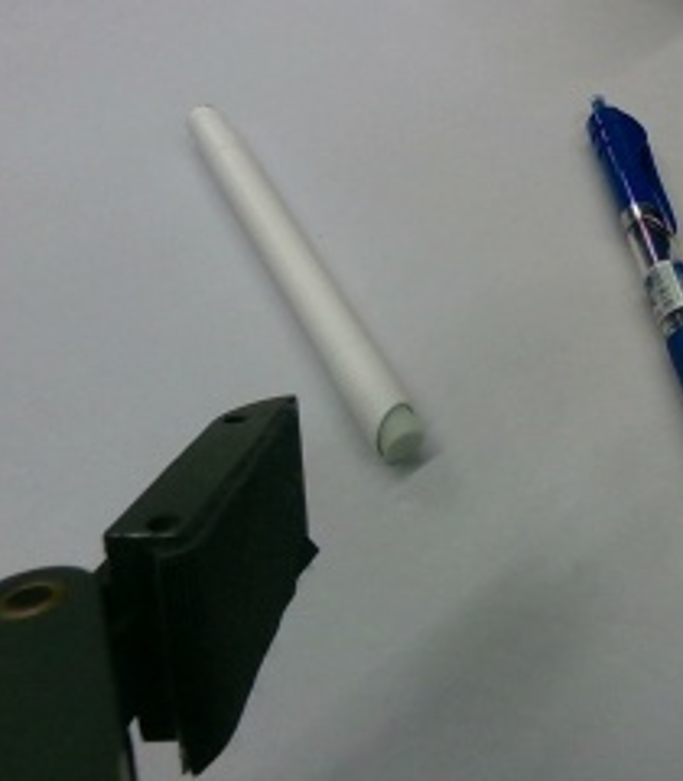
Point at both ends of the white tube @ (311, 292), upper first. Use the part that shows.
(199, 107) and (411, 456)

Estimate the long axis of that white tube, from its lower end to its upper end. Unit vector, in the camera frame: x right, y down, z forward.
(-0.39, -0.68, 0.62)

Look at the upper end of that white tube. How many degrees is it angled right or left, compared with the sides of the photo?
31 deg left

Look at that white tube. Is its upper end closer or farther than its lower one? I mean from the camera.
Farther

